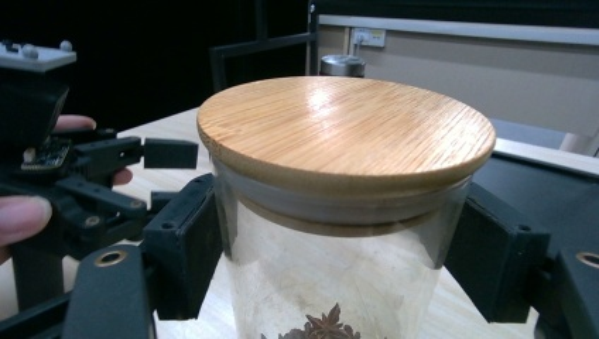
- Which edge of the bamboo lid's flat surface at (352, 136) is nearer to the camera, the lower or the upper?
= Lower
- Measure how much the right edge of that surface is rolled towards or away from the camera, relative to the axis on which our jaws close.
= Away by 1 deg
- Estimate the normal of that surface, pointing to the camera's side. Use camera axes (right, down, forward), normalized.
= [0.03, -0.86, -0.51]
